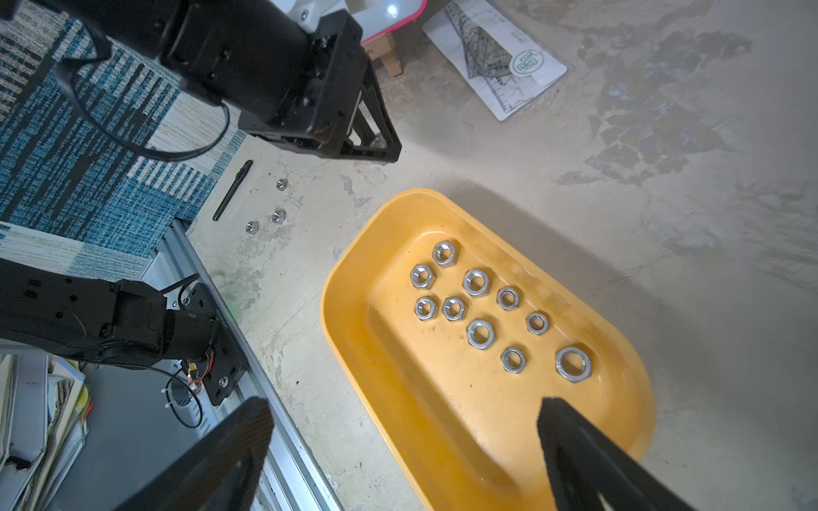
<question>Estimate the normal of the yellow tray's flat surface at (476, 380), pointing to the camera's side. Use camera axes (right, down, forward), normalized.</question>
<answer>[-0.44, -0.28, -0.85]</answer>
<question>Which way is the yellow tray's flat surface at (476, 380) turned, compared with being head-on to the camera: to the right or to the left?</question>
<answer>to the left</answer>
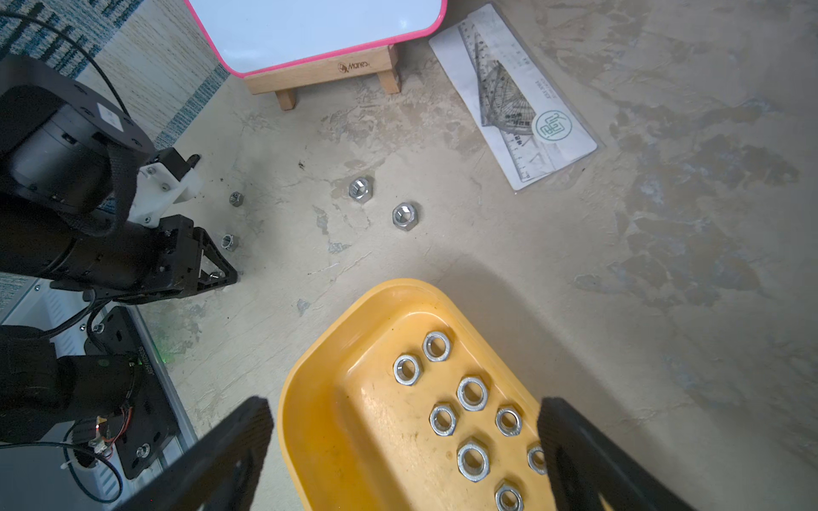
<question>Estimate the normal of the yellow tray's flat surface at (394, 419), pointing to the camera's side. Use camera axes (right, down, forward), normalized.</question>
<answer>[-0.28, -0.26, -0.92]</answer>
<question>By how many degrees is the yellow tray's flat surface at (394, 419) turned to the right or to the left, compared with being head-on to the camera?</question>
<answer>19 degrees to the left</answer>
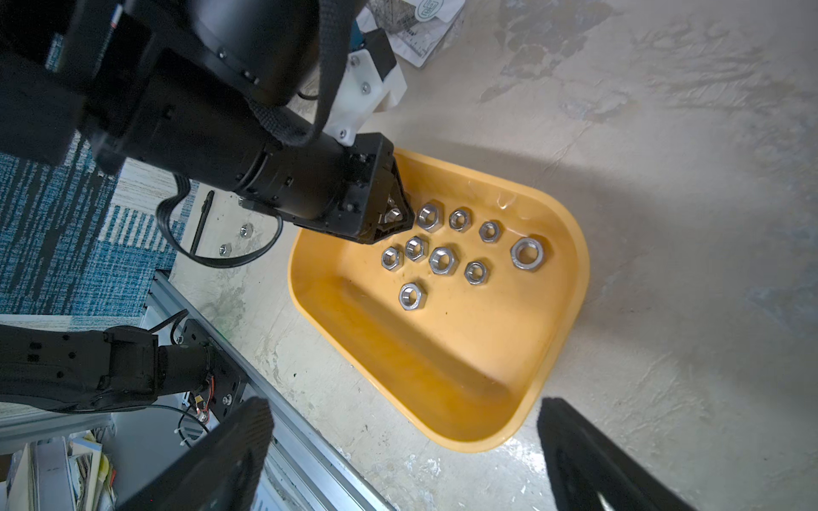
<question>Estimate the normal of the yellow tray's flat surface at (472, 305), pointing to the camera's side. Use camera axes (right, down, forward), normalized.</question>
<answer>[-0.51, -0.17, -0.85]</answer>
